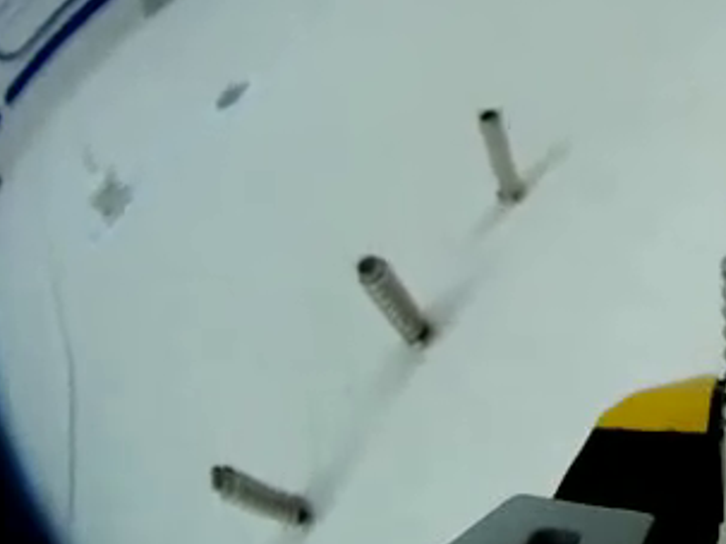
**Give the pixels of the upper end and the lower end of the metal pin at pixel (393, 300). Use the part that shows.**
(363, 257) and (425, 341)

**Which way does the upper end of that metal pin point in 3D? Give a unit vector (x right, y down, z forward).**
[-0.43, -0.56, -0.70]

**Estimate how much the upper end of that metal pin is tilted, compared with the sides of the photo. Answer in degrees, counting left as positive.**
36

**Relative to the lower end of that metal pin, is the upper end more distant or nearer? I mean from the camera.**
nearer

